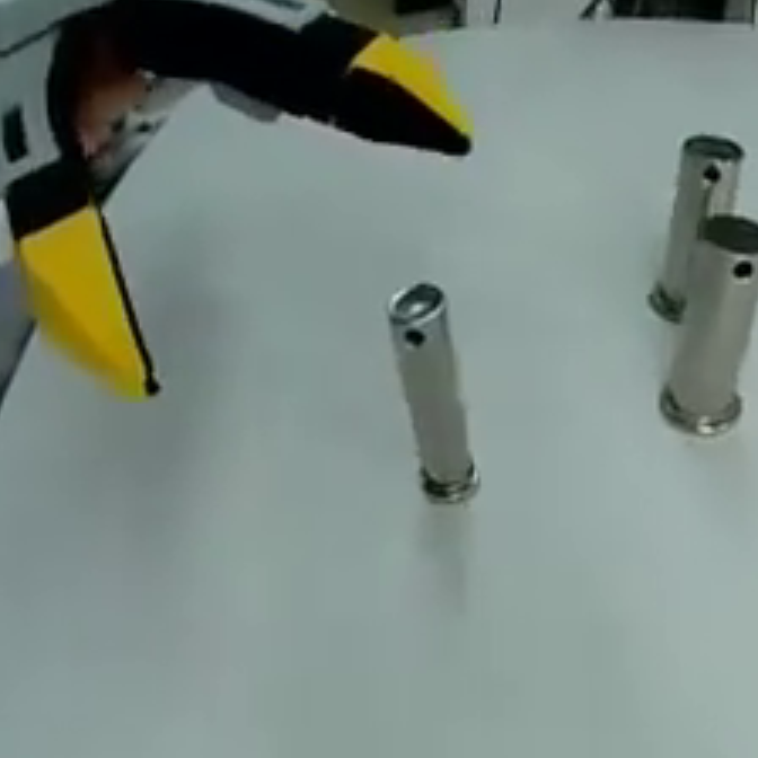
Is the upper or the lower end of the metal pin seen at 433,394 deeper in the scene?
lower
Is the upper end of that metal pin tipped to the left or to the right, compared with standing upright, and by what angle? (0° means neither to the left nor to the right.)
0°
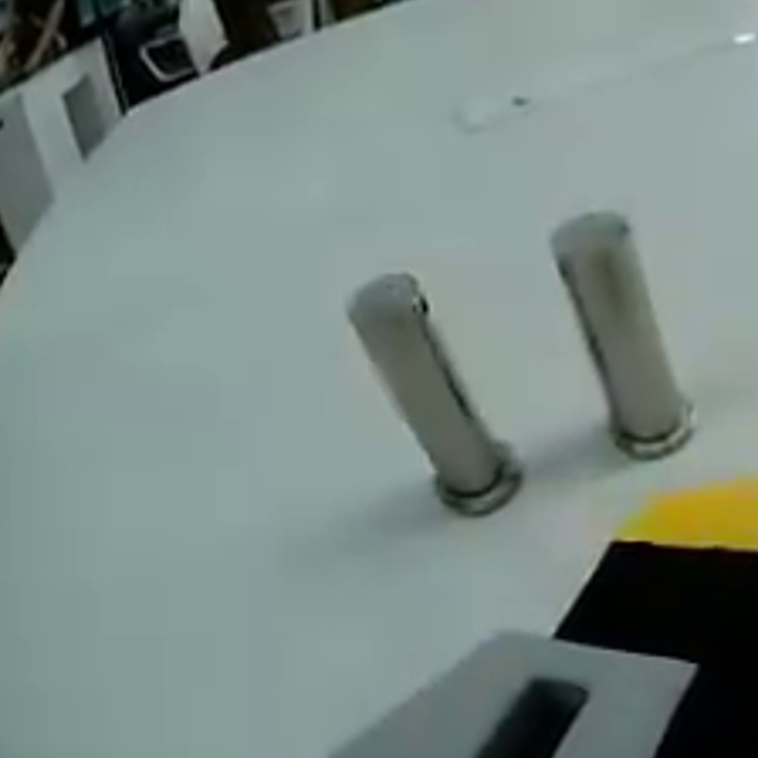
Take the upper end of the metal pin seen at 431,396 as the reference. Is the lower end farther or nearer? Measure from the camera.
farther
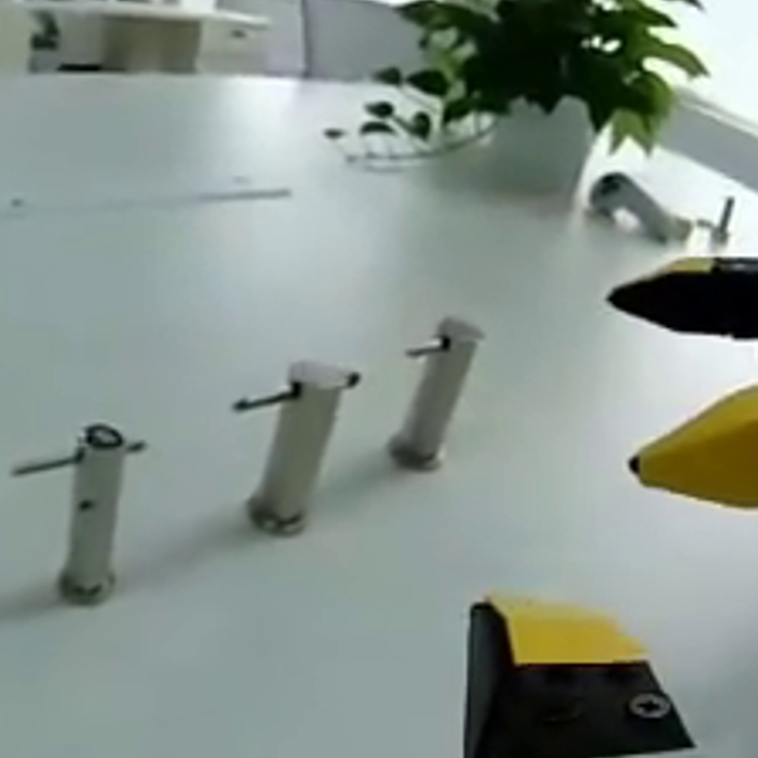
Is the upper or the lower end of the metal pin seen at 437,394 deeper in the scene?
lower
